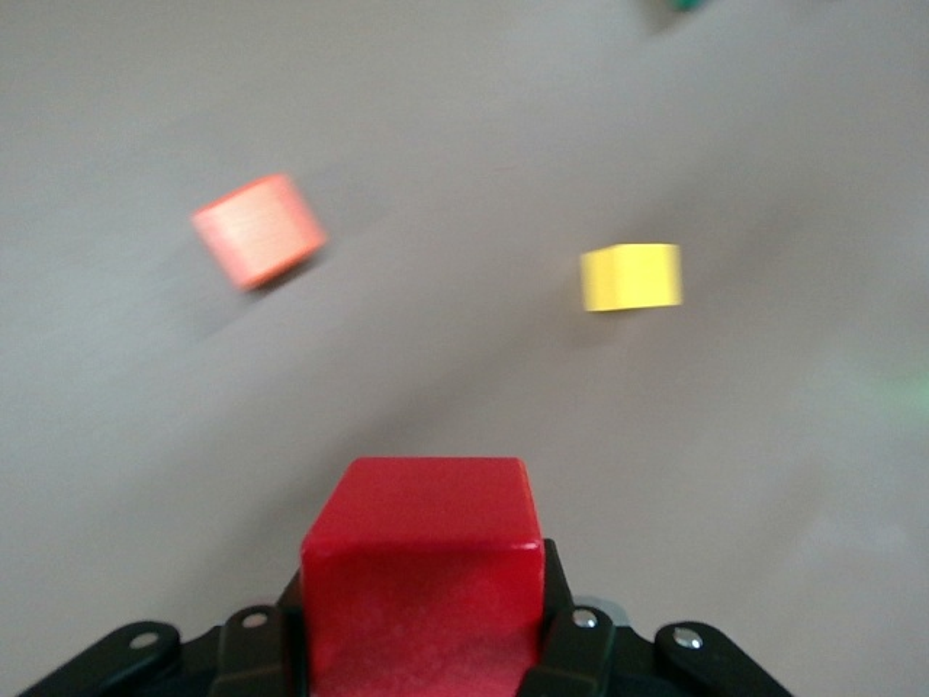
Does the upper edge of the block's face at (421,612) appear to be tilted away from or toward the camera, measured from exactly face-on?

Toward

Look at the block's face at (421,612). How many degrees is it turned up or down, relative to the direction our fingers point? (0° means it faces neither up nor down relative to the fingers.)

Down by 7°

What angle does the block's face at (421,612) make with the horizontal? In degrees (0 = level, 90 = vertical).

26°

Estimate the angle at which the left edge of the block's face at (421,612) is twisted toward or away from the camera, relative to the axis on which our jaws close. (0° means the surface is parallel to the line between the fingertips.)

Away by 1°

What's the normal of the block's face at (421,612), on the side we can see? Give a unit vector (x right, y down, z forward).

[-0.02, 0.19, -0.98]

